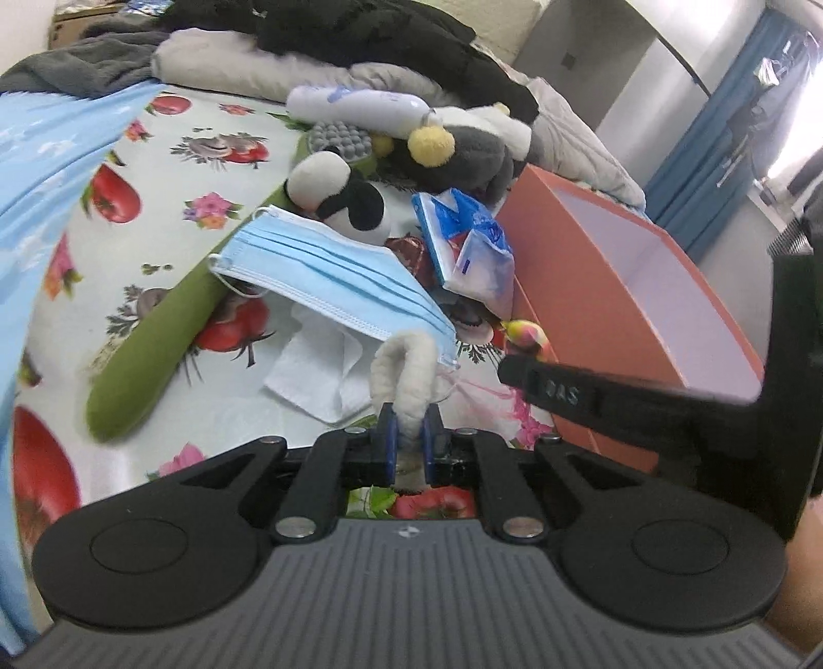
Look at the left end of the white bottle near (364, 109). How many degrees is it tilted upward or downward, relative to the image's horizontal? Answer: 8° up
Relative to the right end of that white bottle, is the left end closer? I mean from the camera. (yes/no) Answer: no
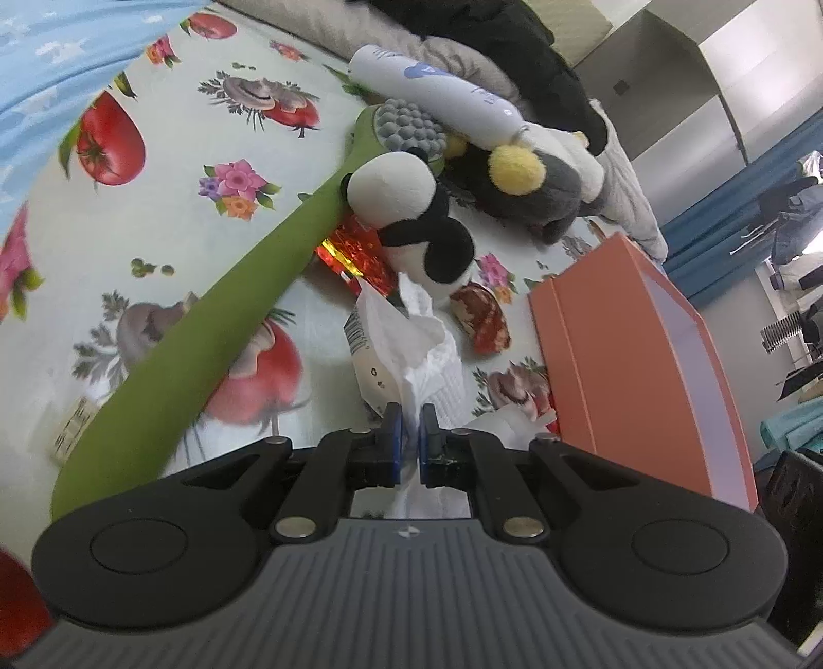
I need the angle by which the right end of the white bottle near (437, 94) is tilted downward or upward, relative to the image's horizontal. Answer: 26° down
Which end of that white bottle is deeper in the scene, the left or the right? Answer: left
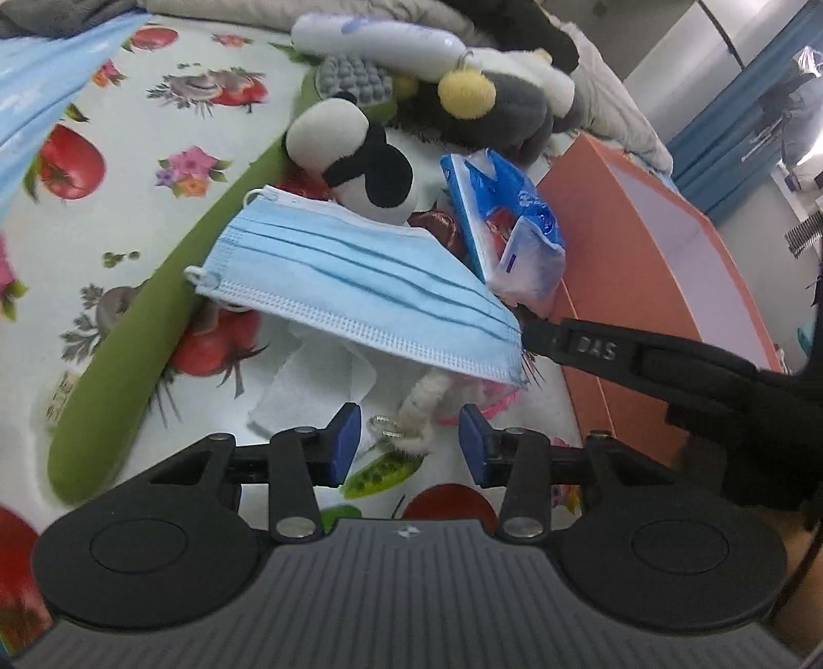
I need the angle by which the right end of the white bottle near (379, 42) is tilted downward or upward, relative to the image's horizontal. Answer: 12° down
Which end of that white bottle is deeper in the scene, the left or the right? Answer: left
